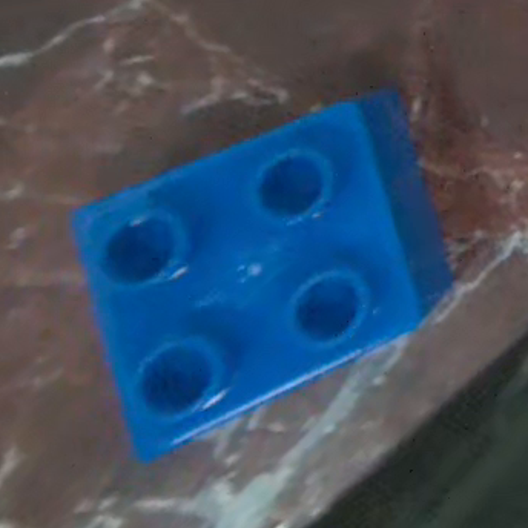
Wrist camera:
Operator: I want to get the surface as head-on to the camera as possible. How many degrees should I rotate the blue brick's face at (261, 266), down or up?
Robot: turn it 7 deg up
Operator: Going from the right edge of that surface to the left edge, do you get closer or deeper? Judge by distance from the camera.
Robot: deeper
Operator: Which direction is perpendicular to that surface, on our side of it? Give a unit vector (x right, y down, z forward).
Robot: x=-0.25, y=0.12, z=-0.96
